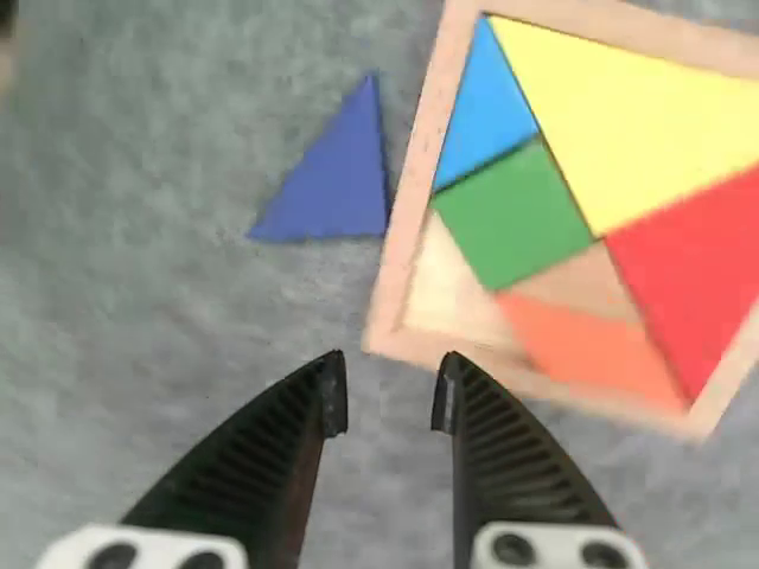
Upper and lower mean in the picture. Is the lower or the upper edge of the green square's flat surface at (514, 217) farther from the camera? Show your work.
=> Normal (right, down, forward): (-0.14, 0.43, -0.89)
Result: the lower edge
